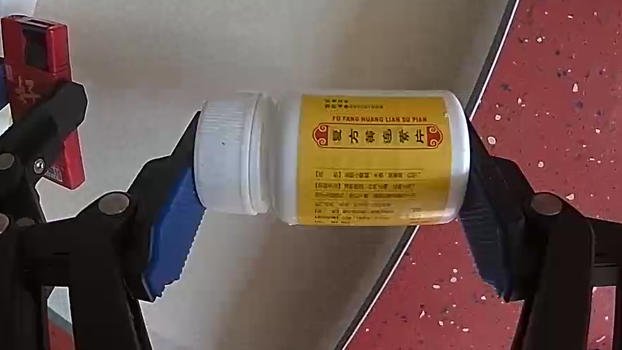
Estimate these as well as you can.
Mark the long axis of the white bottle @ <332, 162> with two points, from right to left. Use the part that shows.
<469, 157> and <194, 156>

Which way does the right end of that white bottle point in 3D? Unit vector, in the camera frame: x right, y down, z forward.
(0.99, 0.02, -0.10)

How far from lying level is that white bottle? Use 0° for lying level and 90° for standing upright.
2°

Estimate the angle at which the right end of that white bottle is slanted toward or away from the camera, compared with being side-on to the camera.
3° toward the camera

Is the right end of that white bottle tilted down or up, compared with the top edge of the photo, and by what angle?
0°

